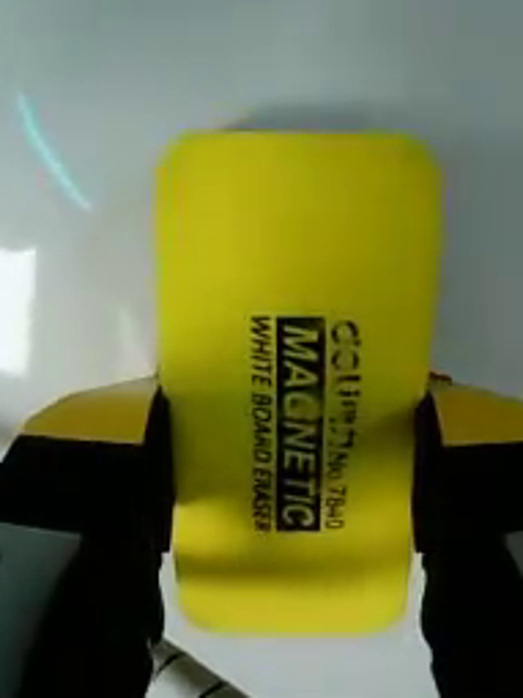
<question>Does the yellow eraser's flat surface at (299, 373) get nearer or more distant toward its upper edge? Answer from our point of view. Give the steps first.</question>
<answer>Normal (right, down, forward): (-0.04, 0.29, -0.96)
Result: Nearer.</answer>
